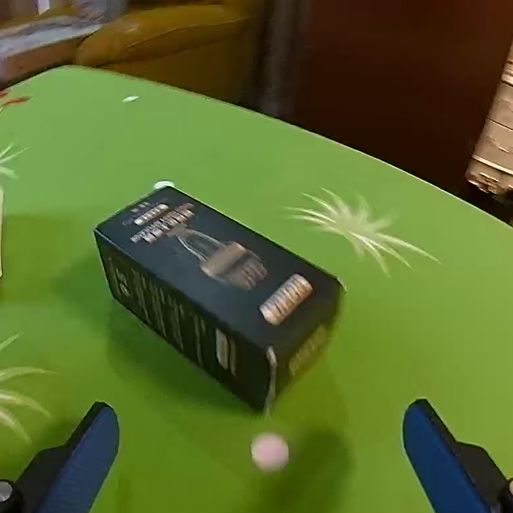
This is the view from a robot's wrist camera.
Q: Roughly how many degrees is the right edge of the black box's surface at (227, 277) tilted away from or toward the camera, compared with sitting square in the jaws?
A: Away by 3 deg
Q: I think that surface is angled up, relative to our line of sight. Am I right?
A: Yes
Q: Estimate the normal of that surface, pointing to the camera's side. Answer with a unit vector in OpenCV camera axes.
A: [0.04, -0.71, -0.70]
